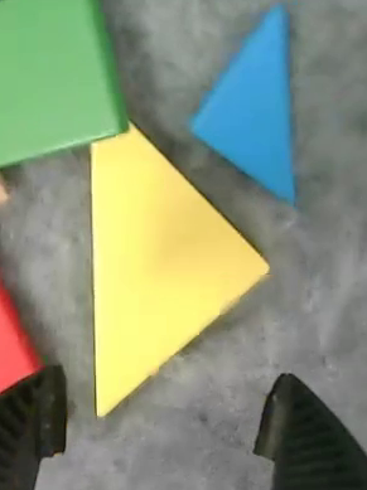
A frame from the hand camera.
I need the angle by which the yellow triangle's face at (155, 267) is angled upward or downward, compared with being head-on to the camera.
19° downward
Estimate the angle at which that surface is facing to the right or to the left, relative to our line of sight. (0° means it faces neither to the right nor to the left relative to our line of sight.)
3° to the right
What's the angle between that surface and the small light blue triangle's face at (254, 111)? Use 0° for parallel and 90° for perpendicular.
1°
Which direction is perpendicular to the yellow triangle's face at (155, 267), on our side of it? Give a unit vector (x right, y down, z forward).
(0.09, 0.28, -0.95)
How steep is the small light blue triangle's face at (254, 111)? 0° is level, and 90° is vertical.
2°
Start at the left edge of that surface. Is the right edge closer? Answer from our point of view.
nope
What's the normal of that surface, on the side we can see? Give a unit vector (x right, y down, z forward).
(0.11, 0.30, -0.95)
